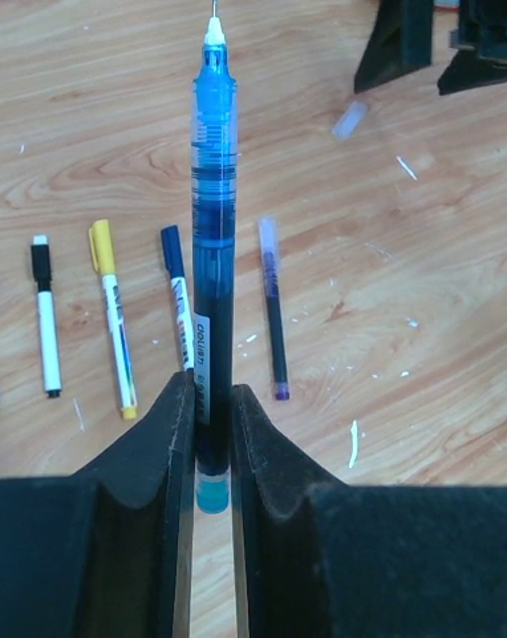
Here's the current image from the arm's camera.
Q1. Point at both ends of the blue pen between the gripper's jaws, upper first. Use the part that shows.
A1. 216,15 and 211,512

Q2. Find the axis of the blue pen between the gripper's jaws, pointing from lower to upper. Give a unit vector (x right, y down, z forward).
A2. [0.04, -0.93, -0.36]

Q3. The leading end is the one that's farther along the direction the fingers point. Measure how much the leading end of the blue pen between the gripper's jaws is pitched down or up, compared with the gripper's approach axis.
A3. up by 62°

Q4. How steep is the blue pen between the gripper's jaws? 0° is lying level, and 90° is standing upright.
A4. 37°

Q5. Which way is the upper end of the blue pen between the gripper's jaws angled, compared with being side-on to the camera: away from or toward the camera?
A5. toward

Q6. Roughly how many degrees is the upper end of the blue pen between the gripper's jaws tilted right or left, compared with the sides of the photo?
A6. right by 1°

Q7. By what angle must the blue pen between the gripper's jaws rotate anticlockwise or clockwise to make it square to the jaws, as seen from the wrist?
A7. 0°

